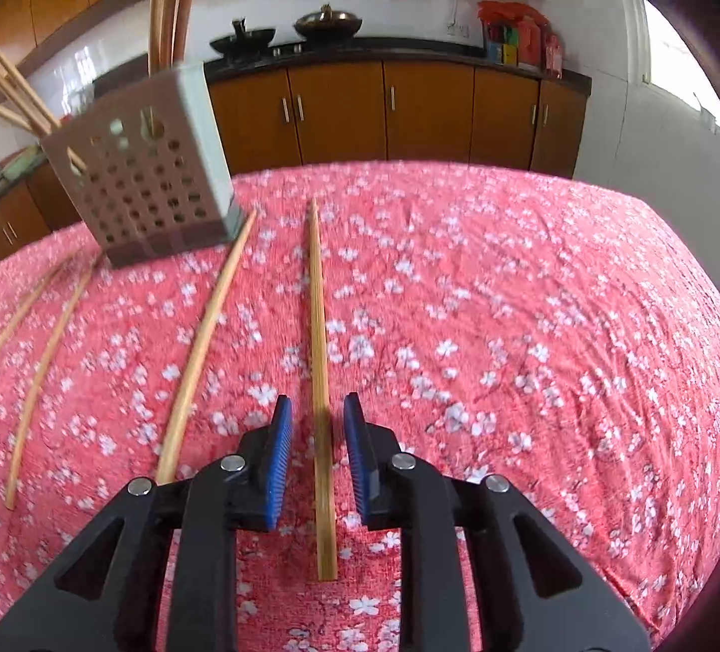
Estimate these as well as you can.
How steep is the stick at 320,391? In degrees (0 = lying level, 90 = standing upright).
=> 0°
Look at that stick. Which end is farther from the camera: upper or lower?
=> upper
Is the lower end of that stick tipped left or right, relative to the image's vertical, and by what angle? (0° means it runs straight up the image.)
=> right by 2°
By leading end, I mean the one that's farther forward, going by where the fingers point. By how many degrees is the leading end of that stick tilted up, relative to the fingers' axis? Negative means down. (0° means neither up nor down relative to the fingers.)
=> 35
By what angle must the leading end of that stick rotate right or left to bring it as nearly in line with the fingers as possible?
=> turn it right by 2°
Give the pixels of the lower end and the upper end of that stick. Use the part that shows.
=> 328,581 and 313,198
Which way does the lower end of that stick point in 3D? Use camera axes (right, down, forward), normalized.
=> (0.11, 0.77, -0.63)
